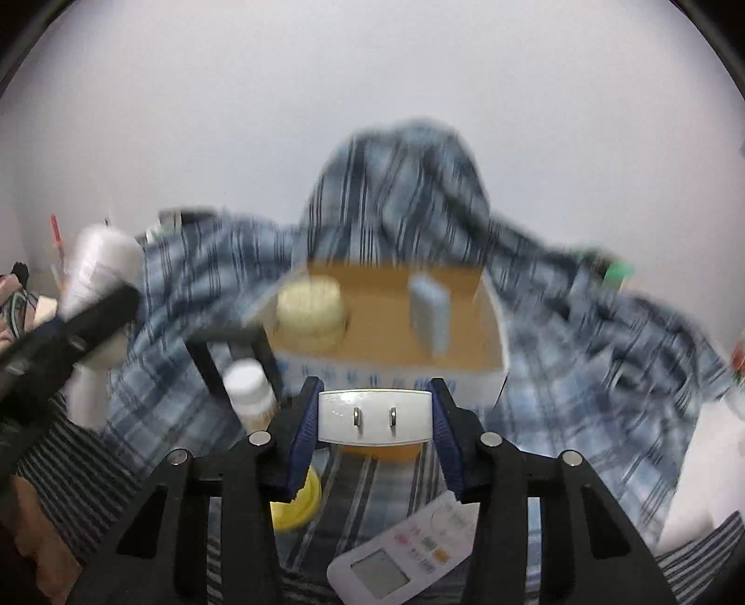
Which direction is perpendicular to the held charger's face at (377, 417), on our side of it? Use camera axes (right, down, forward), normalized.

[-0.04, -0.53, -0.85]

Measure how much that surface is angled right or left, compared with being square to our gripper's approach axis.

3° left

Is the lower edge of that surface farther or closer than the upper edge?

closer

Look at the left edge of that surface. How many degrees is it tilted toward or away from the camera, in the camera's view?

1° away from the camera

